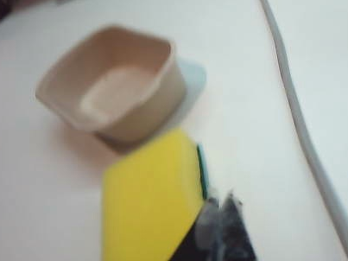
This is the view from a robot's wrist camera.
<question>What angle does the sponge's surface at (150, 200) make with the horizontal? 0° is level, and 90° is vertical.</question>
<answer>2°</answer>
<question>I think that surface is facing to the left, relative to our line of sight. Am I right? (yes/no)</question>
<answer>yes</answer>
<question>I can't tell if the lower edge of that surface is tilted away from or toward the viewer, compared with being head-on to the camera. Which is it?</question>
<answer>toward</answer>
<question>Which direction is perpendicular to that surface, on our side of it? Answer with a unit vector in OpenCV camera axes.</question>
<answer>(-0.57, -0.59, -0.57)</answer>
